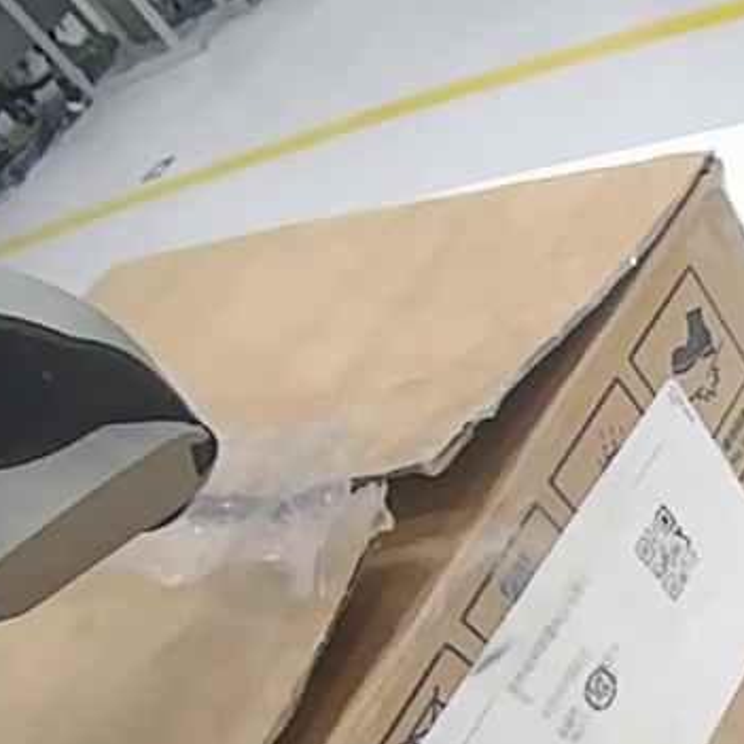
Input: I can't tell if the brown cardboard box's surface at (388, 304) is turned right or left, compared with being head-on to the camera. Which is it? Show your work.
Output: Normal (right, down, forward): [-0.62, -0.71, -0.34]
Result: Left
